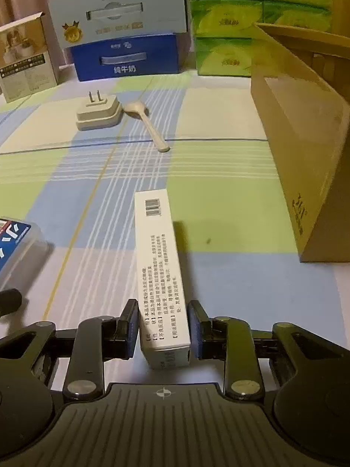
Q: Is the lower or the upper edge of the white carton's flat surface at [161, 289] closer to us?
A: lower
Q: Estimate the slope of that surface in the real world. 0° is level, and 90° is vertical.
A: 4°
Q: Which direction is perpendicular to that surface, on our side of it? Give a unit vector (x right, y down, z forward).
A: x=-0.08, y=-0.69, z=-0.72
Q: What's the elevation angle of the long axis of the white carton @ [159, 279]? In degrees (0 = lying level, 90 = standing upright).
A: 4°
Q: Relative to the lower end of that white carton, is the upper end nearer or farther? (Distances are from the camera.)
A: farther
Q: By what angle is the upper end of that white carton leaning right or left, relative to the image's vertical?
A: 6° left
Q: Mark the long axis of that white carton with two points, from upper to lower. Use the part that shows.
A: [149, 190] and [169, 368]
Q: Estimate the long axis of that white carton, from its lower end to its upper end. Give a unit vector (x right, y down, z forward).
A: x=-0.13, y=-0.71, z=0.69
